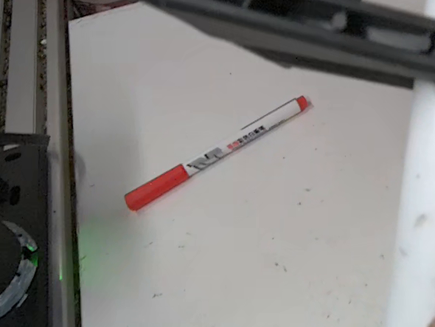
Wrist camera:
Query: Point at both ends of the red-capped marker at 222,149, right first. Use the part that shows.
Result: 307,99 and 126,206
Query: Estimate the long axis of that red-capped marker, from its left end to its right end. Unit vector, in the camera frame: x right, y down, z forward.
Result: [0.86, -0.51, 0.07]
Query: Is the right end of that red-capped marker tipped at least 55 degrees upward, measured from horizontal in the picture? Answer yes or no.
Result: No
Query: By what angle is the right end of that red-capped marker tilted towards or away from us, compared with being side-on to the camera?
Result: 6 degrees away
